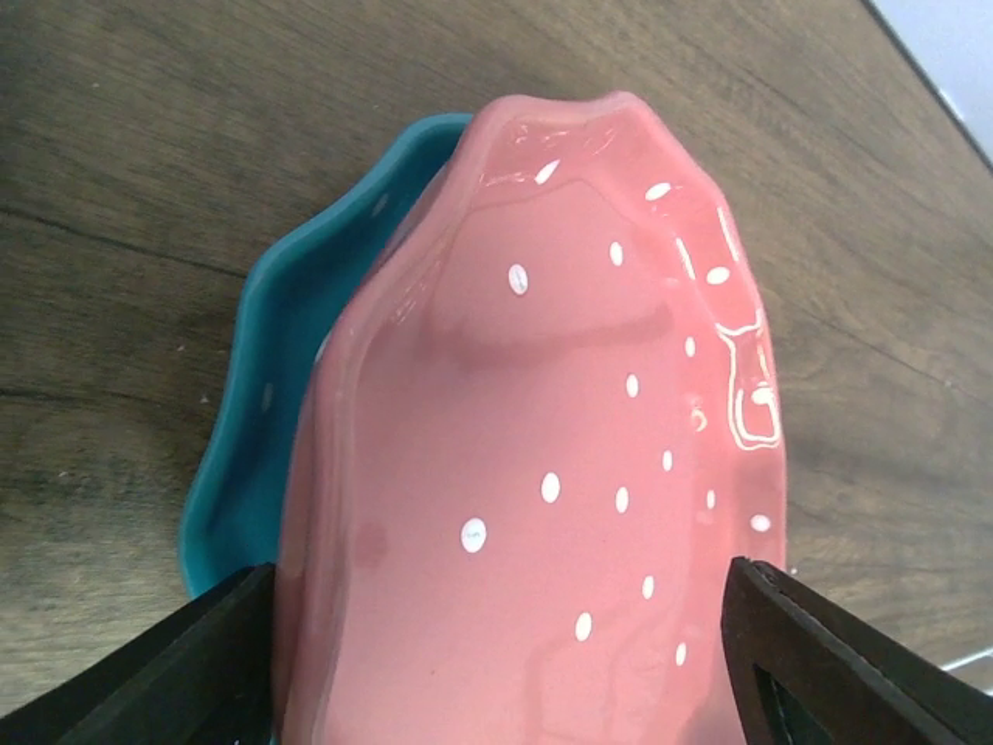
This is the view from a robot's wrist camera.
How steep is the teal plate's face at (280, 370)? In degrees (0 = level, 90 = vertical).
4 deg
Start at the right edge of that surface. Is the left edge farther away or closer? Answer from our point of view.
Closer
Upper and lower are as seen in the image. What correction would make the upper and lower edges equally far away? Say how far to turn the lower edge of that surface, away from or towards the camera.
0 deg
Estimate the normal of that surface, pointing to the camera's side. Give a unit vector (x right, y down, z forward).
(0.54, 0.00, -0.84)
